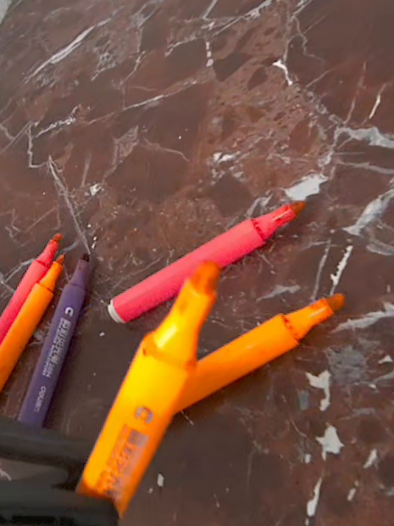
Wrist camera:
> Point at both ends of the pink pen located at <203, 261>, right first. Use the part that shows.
<303, 203> and <110, 315>
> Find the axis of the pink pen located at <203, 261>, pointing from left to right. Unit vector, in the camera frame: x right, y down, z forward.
x=0.83, y=-0.47, z=-0.30
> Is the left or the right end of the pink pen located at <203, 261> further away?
left
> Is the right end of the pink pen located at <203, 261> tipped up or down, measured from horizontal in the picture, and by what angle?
up by 30 degrees
